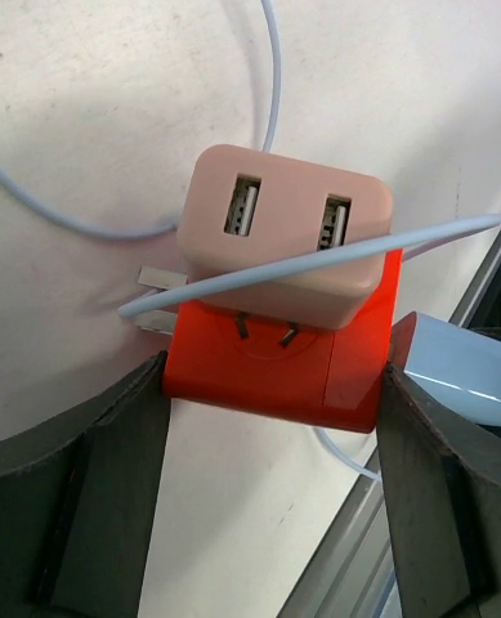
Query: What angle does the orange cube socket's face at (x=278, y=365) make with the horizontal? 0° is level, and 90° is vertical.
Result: 47 degrees
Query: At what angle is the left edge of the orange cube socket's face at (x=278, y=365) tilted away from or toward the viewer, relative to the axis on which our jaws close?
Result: toward the viewer by 5 degrees
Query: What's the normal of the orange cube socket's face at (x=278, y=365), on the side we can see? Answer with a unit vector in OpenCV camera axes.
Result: (-0.01, -0.17, -0.98)
